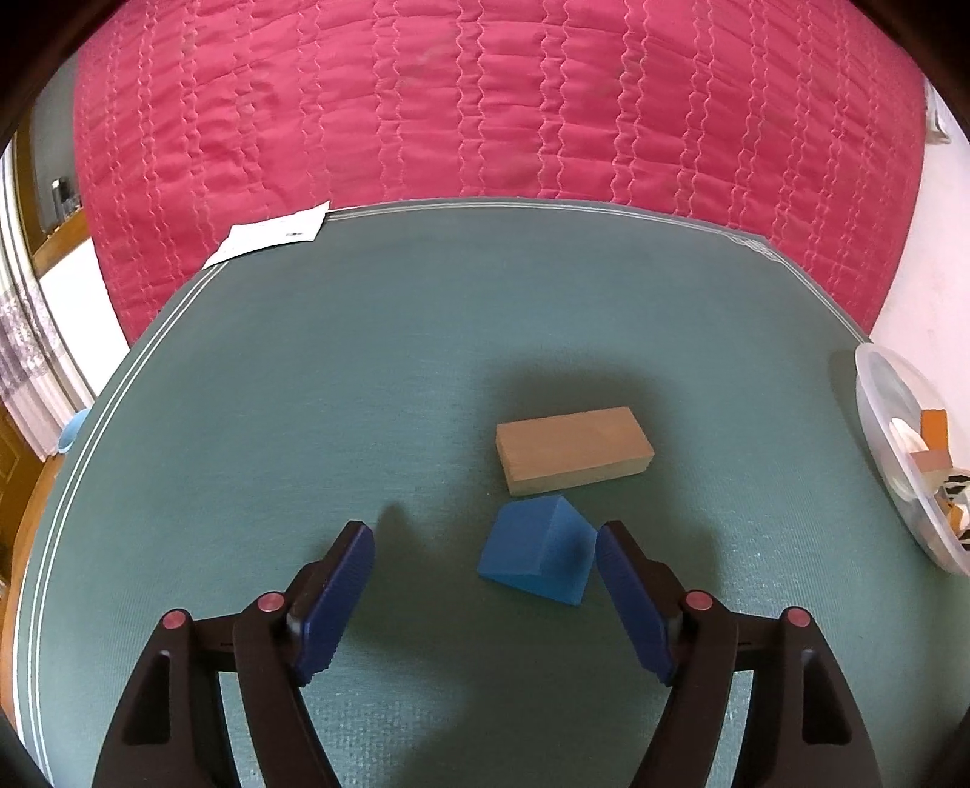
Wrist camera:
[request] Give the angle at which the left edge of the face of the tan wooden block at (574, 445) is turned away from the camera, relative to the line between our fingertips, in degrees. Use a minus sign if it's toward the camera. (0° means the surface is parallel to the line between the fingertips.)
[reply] 0
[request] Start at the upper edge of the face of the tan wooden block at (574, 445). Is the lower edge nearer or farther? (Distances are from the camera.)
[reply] Nearer.
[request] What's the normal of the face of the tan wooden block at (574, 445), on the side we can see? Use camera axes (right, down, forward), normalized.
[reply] (0.00, -0.69, -0.72)
